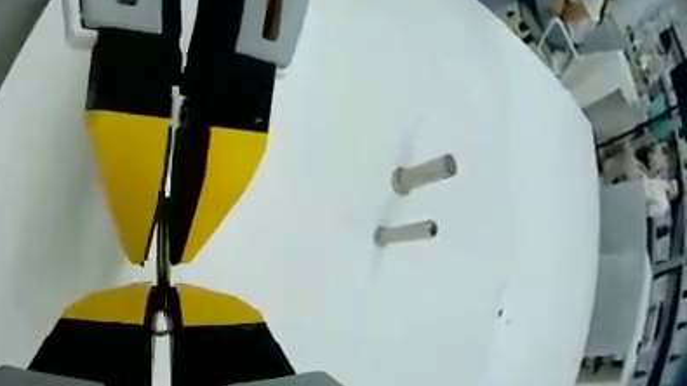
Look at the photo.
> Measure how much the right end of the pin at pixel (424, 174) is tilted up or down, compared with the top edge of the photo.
18° up.
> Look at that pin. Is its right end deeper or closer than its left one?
Closer.
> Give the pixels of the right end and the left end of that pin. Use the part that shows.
(455, 163) and (392, 184)
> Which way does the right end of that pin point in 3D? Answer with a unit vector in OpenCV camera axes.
[0.60, -0.15, -0.78]
